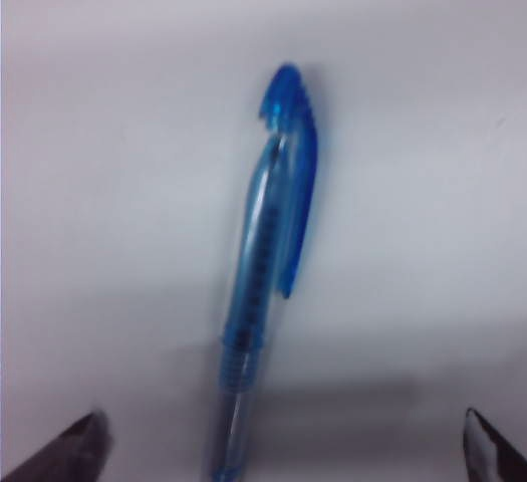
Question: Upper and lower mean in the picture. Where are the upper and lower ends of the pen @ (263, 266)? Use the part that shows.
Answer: (308, 68) and (215, 481)

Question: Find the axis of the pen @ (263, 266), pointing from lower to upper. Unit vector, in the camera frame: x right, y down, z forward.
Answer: (0.20, -0.93, -0.30)

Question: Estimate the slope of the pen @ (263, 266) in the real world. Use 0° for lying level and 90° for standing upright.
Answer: 3 deg

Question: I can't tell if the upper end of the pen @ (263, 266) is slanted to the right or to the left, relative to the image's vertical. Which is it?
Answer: right

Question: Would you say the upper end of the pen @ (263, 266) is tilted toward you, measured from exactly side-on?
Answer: yes

